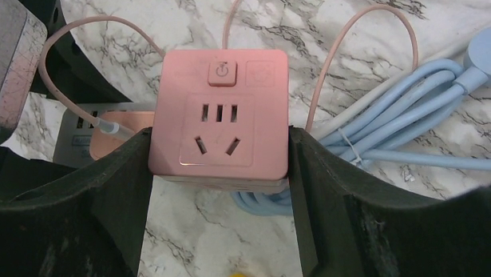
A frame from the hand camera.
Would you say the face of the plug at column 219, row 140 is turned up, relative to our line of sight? Yes.
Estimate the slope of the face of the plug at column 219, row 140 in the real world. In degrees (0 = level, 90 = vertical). 15°.
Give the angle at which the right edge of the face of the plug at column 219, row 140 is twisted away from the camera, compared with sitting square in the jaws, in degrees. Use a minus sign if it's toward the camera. -3
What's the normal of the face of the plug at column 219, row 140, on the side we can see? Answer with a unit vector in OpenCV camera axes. x=-0.05, y=-0.16, z=-0.99
